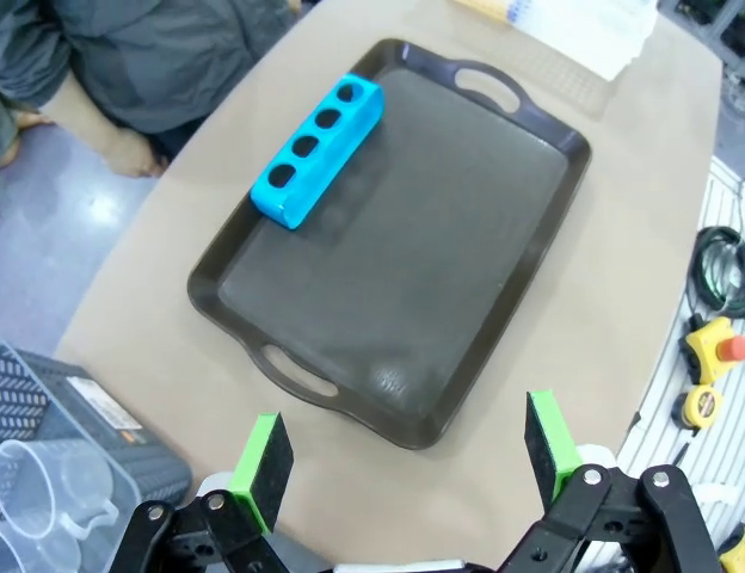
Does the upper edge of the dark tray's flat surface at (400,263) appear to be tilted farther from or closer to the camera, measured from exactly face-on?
farther from the camera
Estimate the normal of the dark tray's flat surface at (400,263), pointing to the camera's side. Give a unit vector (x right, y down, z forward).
[-0.02, -0.23, -0.97]
